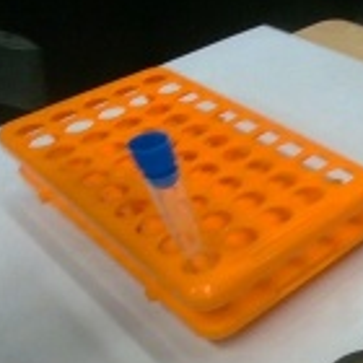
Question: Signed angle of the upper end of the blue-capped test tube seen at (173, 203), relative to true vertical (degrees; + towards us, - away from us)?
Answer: 7

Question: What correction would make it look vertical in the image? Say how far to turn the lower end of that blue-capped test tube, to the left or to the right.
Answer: turn it 22 degrees left

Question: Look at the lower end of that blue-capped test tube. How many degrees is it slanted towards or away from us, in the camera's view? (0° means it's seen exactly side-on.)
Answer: 41 degrees away

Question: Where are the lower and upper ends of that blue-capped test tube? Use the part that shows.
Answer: (200, 270) and (144, 132)

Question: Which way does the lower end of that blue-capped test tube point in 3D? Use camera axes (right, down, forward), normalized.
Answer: (0.24, 0.74, 0.63)

